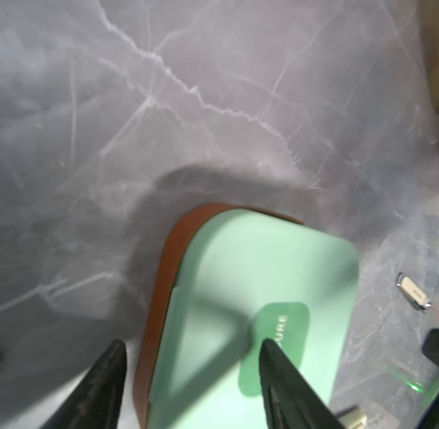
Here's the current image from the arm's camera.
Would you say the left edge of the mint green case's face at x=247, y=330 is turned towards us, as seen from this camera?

Yes.

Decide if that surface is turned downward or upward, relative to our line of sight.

Down.

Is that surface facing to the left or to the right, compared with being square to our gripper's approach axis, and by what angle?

Right by 27 degrees.

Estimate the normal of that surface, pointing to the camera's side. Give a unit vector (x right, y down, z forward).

[0.52, 0.14, -0.84]

